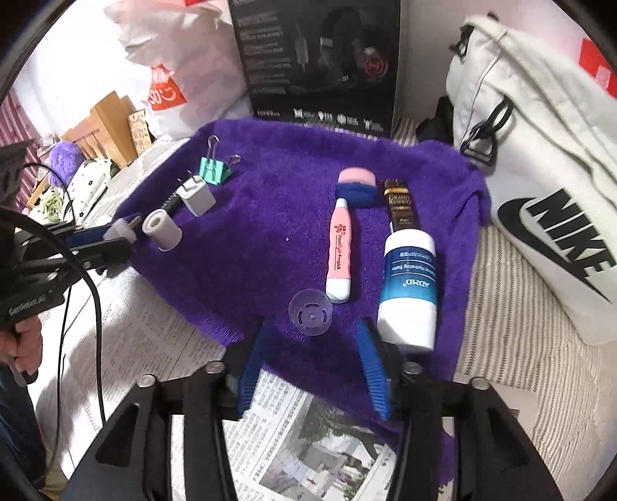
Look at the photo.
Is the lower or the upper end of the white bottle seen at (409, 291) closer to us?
the lower end

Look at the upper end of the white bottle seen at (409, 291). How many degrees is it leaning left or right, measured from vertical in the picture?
right by 1 degree

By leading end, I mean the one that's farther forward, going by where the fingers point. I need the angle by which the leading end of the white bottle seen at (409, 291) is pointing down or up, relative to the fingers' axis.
up by 46 degrees

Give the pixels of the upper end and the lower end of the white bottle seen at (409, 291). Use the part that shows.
(408, 228) and (406, 354)

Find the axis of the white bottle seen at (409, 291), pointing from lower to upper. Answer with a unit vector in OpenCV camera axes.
[0.20, -0.83, 0.52]

